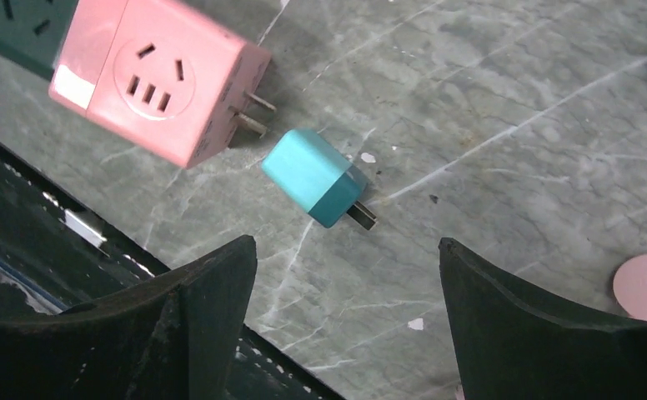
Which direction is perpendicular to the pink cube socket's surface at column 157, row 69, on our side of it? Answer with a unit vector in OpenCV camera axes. [-0.06, 0.29, -0.96]
